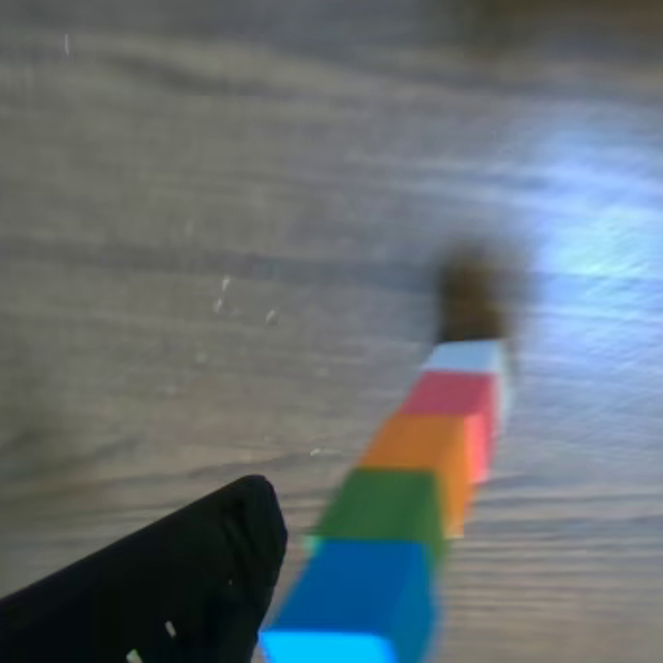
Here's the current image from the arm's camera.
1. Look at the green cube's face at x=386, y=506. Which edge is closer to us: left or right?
the right edge
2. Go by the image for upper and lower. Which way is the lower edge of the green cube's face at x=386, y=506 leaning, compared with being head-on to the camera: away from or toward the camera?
toward the camera
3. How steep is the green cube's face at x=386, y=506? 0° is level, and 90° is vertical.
88°
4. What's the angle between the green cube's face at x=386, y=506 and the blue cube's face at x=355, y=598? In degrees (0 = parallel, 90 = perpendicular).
3°
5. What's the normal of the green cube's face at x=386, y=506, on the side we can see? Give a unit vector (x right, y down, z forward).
(-0.22, -0.89, -0.41)
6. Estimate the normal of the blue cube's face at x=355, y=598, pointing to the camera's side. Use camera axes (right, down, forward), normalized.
(-0.18, -0.90, -0.39)
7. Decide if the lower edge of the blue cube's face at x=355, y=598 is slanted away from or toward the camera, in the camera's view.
toward the camera
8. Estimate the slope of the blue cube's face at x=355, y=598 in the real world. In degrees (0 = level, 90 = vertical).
90°
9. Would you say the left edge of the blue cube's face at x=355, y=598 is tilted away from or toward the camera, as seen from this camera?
away from the camera
